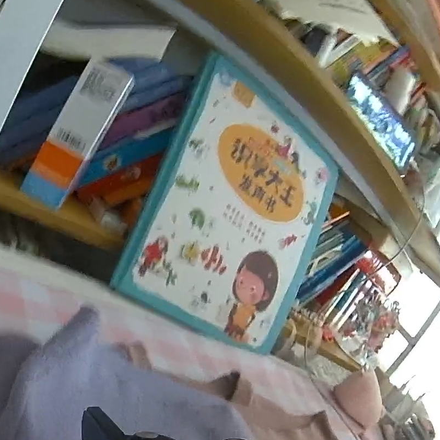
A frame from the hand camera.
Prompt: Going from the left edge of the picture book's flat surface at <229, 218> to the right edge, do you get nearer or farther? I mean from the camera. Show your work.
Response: Normal (right, down, forward): (0.61, 0.07, -0.79)
Result: farther

